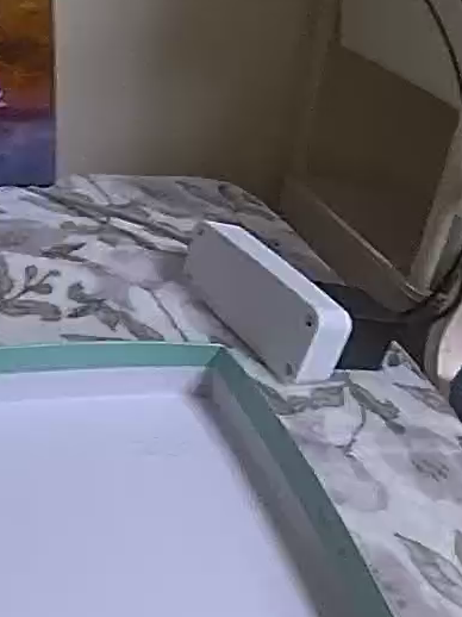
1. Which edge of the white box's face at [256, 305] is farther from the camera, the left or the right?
Left.
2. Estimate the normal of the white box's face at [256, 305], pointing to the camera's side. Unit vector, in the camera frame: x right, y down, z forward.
(-0.74, -0.02, -0.67)
